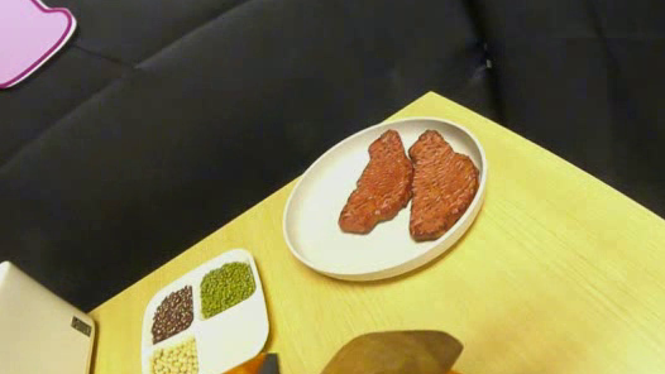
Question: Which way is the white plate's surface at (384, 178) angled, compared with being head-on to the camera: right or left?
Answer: left

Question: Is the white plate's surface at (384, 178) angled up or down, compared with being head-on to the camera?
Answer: up

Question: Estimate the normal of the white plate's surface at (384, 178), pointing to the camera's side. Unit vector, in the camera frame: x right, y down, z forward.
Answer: x=-0.51, y=-0.65, z=-0.57

